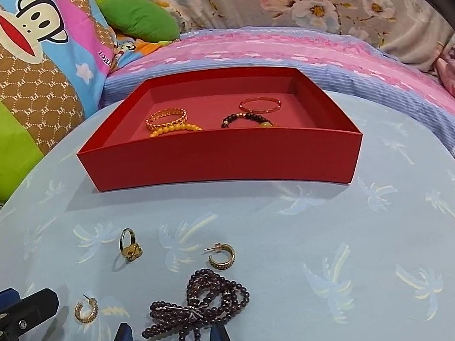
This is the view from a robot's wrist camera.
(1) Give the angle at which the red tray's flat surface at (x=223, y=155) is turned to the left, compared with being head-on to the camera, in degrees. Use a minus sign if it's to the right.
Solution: 2
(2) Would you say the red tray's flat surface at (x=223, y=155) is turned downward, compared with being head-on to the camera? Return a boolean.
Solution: true
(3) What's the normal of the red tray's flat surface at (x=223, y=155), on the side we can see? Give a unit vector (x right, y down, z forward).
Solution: [-0.02, 0.61, -0.79]
